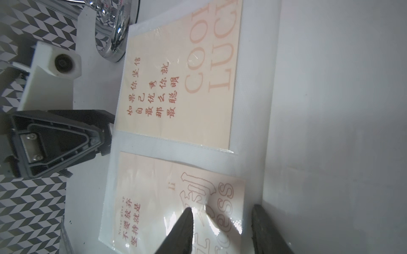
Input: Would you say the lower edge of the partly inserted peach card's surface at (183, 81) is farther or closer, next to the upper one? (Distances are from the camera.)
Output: Closer.
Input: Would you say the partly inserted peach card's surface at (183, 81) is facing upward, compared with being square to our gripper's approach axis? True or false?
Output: True.
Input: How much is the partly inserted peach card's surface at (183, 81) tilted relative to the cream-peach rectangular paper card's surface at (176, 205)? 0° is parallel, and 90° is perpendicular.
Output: 5°.
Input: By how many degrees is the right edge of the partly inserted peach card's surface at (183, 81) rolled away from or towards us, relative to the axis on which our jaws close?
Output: Towards us by 31°.
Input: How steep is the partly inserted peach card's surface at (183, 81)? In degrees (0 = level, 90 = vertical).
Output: 4°.
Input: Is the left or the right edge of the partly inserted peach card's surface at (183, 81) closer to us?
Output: The right edge.
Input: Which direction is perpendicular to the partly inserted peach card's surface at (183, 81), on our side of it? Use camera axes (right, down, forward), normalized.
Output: [-0.55, -0.12, -0.83]
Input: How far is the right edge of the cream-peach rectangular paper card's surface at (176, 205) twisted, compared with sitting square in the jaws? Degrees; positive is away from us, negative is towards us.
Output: -28
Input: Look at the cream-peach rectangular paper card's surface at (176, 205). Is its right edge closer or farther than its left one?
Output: Closer.
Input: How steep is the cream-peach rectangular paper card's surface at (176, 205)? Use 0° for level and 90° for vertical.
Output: 5°.
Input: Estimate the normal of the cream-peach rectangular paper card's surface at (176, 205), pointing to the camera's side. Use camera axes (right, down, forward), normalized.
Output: [-0.50, -0.06, -0.86]
